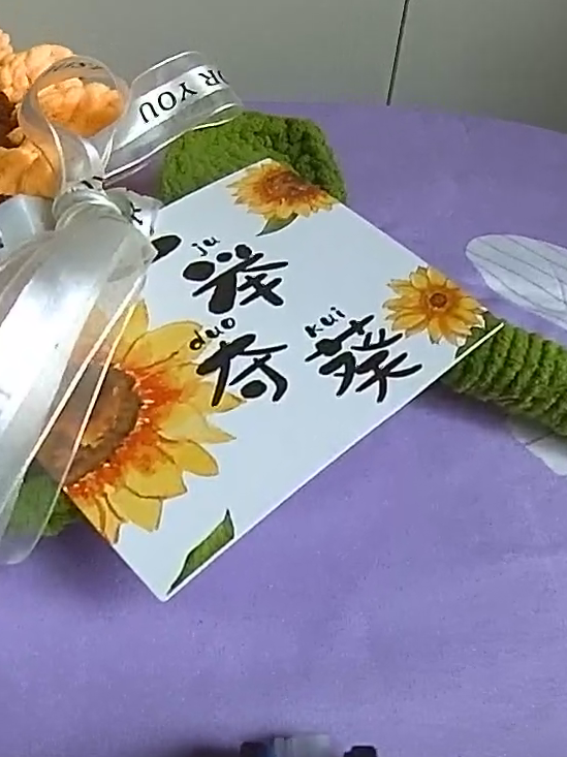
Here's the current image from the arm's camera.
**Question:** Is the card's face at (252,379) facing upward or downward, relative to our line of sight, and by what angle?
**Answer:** upward by 35°

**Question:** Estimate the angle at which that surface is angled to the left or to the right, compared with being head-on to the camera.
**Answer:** to the right by 3°

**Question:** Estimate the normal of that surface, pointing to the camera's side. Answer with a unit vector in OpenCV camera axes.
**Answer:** x=0.09, y=-0.58, z=-0.81

